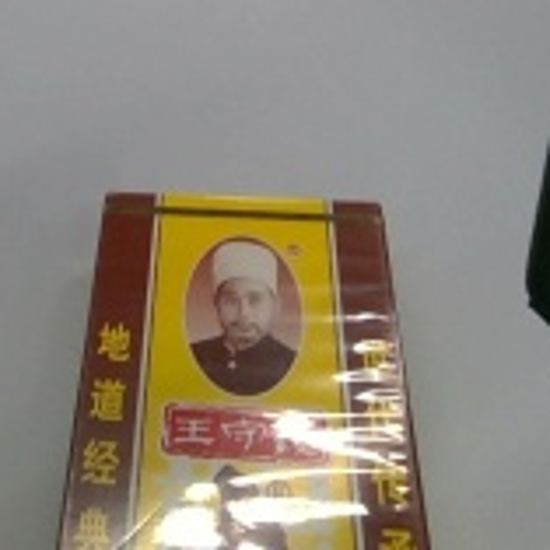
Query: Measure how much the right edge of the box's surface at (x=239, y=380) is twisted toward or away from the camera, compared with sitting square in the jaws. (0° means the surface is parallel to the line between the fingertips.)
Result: Toward the camera by 1 deg.
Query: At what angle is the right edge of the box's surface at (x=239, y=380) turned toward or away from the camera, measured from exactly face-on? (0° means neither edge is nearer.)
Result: Away from the camera by 5 deg.
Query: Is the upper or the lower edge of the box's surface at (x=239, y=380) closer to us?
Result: The lower edge.
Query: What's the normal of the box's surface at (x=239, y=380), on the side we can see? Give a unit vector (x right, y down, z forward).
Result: x=0.11, y=-0.51, z=-0.85
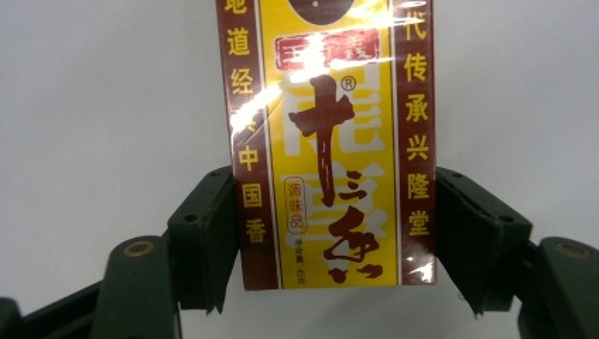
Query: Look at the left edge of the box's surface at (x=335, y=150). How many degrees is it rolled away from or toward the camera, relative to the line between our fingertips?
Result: Away from the camera by 3 deg.
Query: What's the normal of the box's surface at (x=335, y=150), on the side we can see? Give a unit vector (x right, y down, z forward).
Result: x=-0.06, y=0.15, z=-0.99
